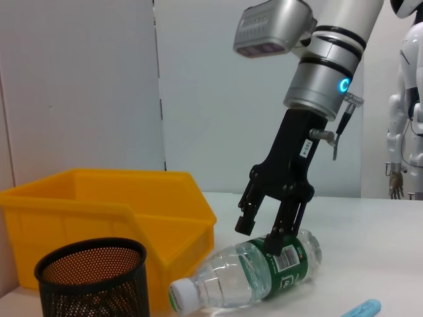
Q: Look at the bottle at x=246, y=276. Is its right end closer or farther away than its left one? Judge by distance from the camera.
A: farther away
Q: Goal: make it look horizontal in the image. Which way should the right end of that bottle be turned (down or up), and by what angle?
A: turn it 17 degrees down
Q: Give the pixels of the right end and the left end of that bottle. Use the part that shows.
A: x=323, y=253 and x=170, y=299
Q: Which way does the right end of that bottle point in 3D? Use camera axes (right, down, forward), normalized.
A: [0.90, -0.14, 0.42]
